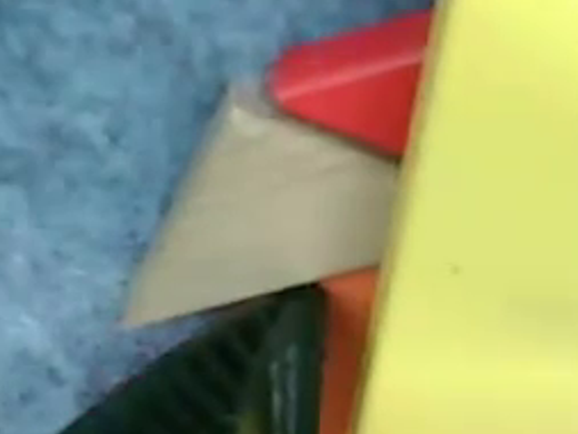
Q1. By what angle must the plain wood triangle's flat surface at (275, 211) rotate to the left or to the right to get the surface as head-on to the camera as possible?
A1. Turn it 5 deg right.

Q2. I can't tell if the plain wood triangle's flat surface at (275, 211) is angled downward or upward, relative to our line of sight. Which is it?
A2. Down.

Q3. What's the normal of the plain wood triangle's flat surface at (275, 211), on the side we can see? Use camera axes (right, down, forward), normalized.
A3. [-0.06, 0.64, -0.77]

